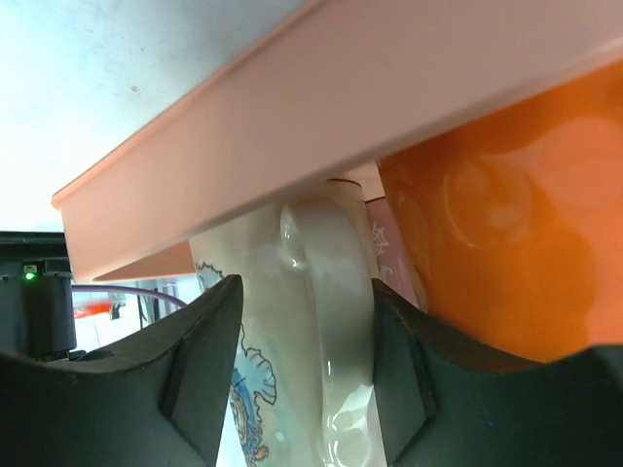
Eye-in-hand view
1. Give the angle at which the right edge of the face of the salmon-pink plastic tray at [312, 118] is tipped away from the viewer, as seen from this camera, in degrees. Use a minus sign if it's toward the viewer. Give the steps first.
Normal (right, down, forward): x=-0.51, y=0.17, z=-0.84
Result: -31
